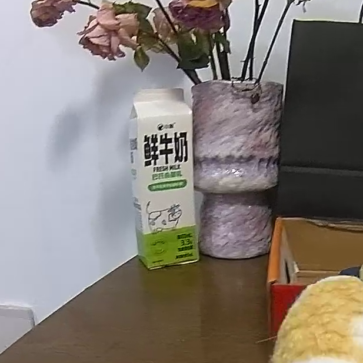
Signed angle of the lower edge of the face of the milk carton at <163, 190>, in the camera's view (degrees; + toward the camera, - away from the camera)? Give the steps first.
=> Normal (right, down, forward): (0.25, 0.08, -0.97)
Result: -5
